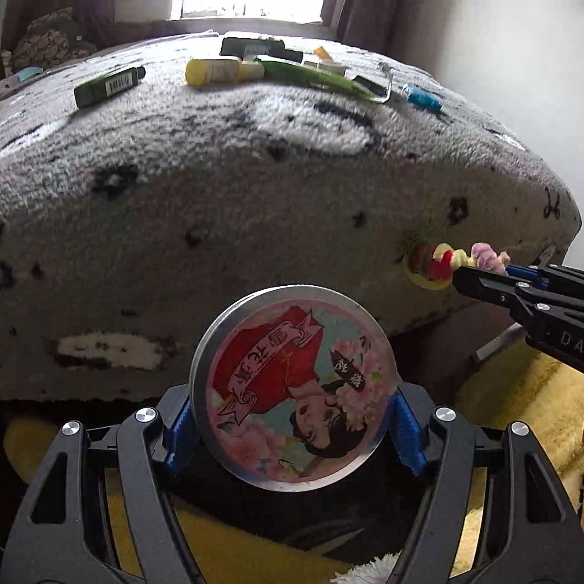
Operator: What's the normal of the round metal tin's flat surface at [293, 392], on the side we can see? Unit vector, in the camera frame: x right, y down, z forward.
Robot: (0.28, -0.23, -0.93)
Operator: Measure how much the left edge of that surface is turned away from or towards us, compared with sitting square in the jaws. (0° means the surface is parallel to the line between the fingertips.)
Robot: 16° towards
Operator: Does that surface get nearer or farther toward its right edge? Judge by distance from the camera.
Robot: farther
